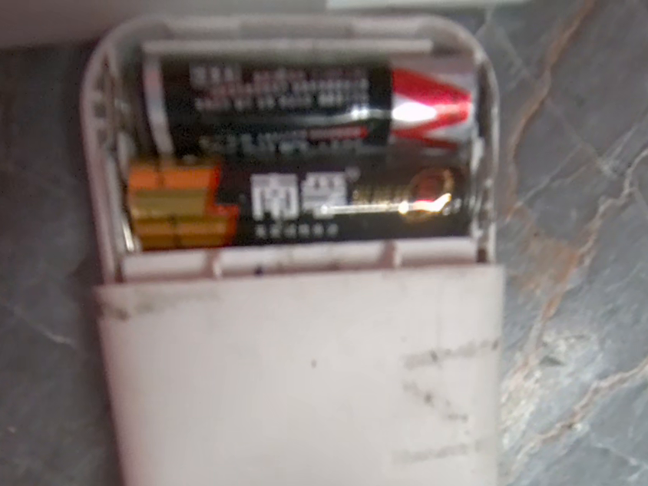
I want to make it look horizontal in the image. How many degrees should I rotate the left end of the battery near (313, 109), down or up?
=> turn it 1° up
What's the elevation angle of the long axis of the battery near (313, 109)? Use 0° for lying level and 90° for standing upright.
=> 2°
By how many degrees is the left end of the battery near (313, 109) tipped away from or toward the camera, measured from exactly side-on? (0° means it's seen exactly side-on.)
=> 6° toward
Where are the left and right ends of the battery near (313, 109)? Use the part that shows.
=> (145, 112) and (479, 106)
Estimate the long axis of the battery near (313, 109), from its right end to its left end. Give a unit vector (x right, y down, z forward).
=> [-0.99, 0.04, -0.11]
